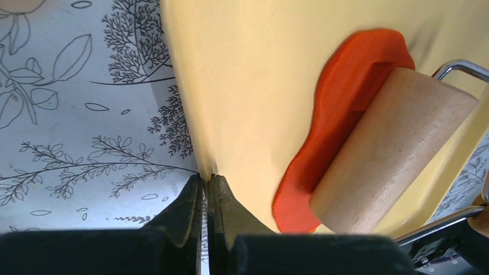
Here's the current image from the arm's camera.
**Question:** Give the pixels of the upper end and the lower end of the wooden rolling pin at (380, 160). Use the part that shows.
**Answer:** (440, 81) and (329, 228)

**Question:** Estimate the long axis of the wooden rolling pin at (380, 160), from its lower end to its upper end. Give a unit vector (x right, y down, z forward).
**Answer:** (0.40, -0.84, -0.37)

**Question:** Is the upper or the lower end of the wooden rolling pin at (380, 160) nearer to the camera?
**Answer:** the upper end

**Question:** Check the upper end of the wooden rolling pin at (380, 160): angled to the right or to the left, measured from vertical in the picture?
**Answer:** to the right

